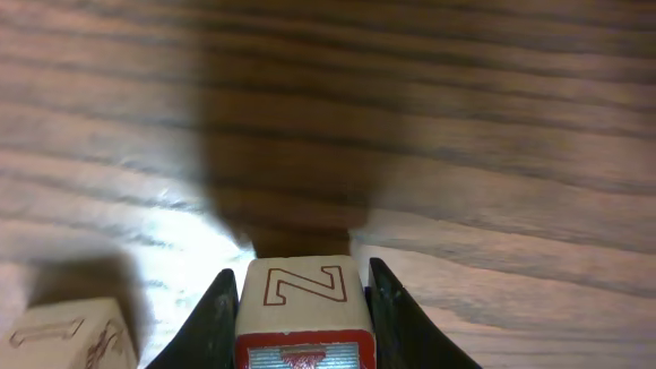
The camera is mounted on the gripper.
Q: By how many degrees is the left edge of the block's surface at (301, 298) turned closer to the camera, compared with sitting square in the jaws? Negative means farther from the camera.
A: -2
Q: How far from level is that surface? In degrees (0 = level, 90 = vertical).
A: 83°
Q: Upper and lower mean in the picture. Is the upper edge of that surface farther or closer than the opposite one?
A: farther
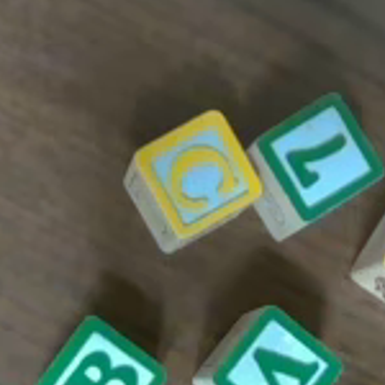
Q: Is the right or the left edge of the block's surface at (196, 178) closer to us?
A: the left edge
